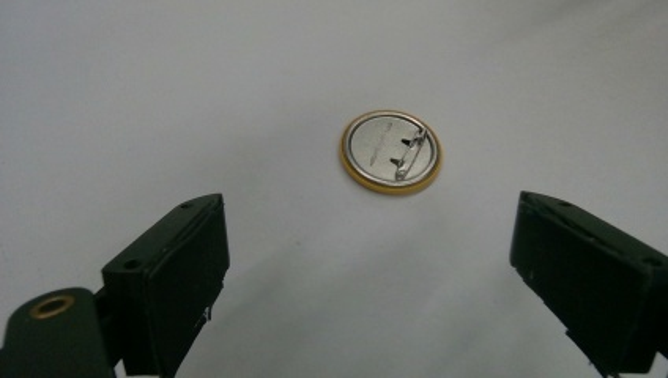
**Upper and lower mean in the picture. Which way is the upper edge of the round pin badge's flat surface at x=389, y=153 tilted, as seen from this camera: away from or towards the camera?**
Away.

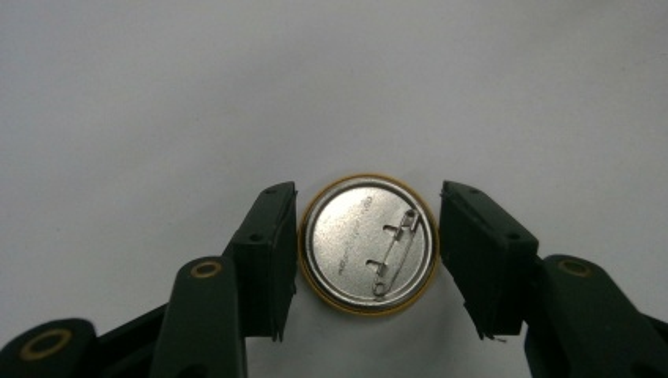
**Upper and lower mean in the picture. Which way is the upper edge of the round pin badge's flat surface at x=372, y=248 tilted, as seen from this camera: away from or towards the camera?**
Away.

